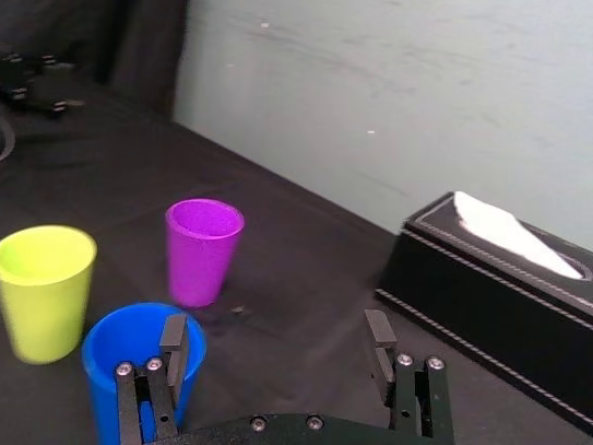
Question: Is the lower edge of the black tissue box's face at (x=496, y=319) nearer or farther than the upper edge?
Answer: farther

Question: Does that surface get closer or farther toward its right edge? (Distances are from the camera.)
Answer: closer

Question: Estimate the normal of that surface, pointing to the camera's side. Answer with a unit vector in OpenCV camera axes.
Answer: x=-0.60, y=0.28, z=-0.75

